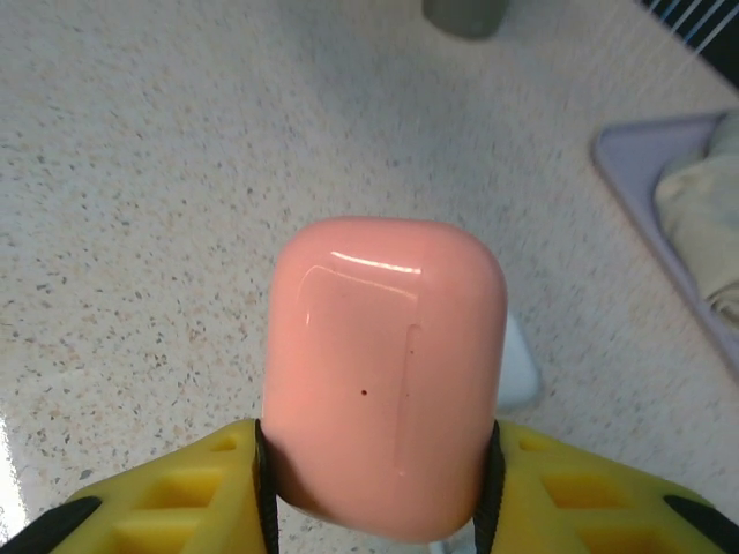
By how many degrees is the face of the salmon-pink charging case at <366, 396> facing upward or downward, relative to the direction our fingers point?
22 degrees up
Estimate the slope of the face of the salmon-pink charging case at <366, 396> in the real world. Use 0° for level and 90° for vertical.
40 degrees
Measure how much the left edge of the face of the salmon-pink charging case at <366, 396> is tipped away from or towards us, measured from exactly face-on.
14 degrees away
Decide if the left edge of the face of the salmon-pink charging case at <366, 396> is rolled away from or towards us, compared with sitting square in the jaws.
away
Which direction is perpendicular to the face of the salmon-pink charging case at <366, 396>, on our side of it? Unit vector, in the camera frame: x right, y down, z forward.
x=-0.23, y=0.07, z=-0.97
